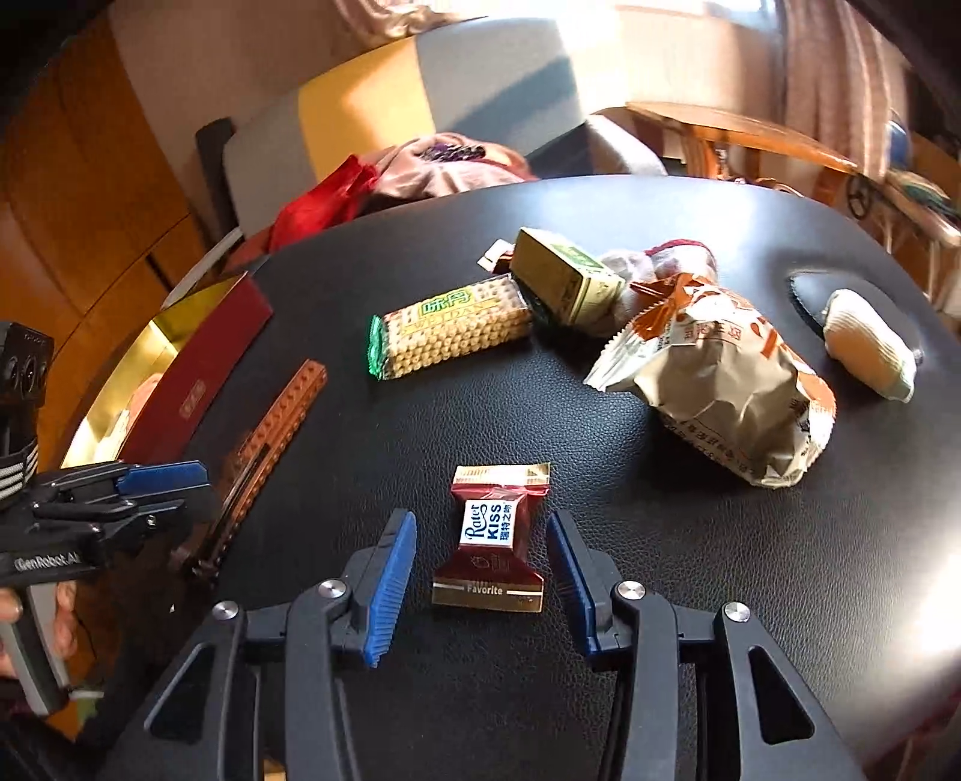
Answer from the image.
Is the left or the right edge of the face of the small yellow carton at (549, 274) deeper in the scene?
left
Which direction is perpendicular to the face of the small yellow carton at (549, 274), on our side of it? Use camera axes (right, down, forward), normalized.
(-0.90, 0.10, -0.42)
